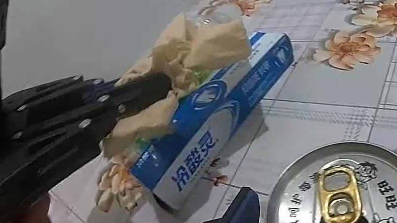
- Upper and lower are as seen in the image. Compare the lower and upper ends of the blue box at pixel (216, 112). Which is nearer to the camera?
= The lower end.
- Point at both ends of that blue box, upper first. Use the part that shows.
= (287, 36) and (152, 193)
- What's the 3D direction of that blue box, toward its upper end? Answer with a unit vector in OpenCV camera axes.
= (0.65, -0.71, 0.28)
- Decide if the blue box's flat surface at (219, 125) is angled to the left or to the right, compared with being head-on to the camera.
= To the right.
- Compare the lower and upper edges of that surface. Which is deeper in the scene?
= The lower edge.
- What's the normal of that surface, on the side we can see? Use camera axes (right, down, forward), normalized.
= (0.56, 0.17, -0.81)
